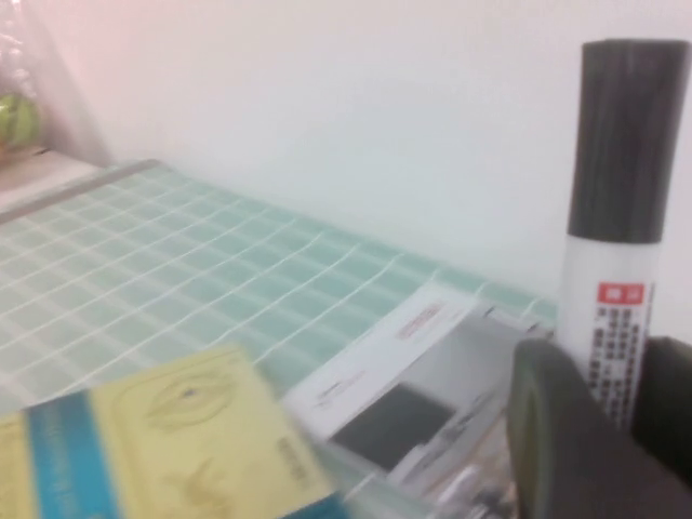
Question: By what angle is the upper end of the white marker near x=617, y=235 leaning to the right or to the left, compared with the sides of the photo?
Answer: right by 6°

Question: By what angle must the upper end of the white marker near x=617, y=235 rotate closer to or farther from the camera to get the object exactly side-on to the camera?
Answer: turn it farther from the camera by 7°

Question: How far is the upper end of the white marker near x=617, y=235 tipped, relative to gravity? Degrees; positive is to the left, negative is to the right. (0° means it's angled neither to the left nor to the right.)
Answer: 5

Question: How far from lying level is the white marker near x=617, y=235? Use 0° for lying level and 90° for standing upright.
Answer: 69°

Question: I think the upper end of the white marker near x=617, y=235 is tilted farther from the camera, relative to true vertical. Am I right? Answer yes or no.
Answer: yes

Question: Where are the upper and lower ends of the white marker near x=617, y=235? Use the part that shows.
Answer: x=637, y=39 and x=598, y=424

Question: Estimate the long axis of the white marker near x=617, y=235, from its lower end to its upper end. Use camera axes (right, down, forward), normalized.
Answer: [0.03, -0.99, -0.16]

